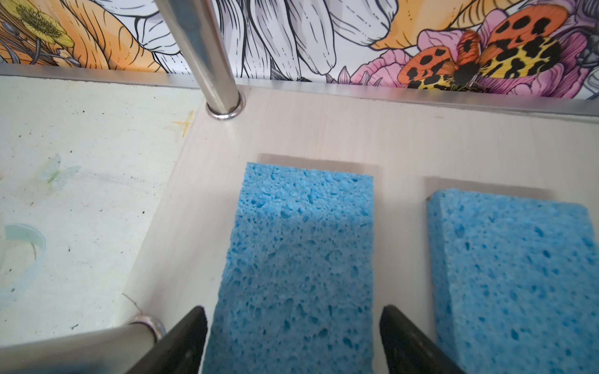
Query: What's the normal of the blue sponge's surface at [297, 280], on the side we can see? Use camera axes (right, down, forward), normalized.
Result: [-0.01, -0.42, -0.91]
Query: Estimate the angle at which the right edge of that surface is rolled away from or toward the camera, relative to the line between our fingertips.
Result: 3° toward the camera.
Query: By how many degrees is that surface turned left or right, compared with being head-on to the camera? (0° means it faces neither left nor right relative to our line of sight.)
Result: 1° left.
